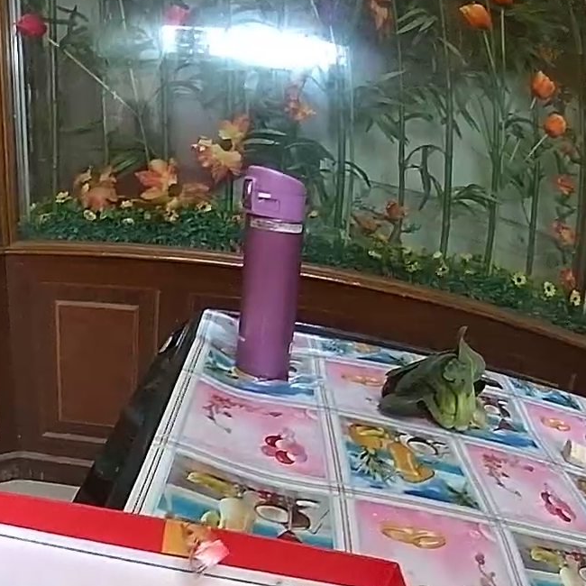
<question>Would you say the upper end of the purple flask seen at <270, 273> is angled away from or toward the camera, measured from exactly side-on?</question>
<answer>toward the camera</answer>
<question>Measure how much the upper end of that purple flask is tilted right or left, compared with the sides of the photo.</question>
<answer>right by 4 degrees</answer>
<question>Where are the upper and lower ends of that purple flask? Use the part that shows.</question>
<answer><274, 168> and <260, 378></answer>
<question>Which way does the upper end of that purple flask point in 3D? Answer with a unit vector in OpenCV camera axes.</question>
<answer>(0.13, -0.97, -0.23)</answer>
